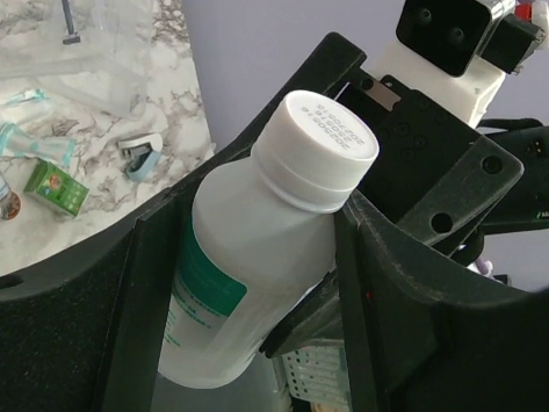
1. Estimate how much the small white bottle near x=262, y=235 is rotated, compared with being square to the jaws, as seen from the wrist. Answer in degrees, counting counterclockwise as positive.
-29
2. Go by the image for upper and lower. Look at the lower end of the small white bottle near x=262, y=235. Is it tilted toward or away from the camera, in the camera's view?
Away
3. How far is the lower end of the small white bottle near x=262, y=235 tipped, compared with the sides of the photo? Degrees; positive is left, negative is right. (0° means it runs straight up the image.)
28
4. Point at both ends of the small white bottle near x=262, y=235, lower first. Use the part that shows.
x=180, y=386 and x=334, y=101
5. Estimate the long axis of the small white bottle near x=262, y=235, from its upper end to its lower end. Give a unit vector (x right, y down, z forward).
x=-0.43, y=0.79, z=0.44
